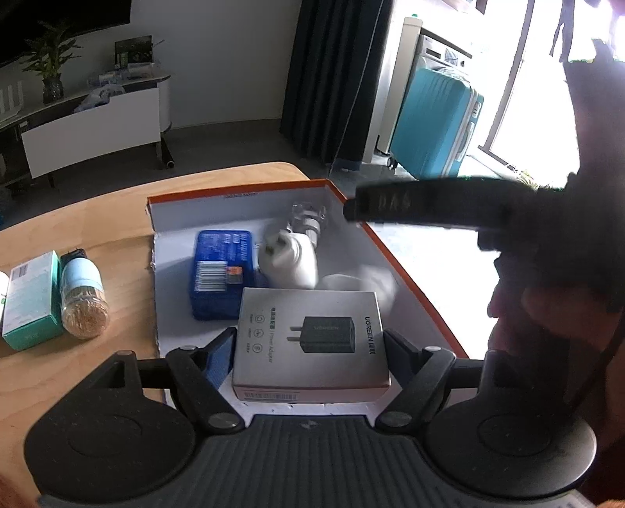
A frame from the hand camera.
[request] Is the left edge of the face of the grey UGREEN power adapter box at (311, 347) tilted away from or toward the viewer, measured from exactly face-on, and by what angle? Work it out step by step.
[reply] Normal (right, down, forward): (0.06, -0.73, -0.68)
Result: 4 deg toward.
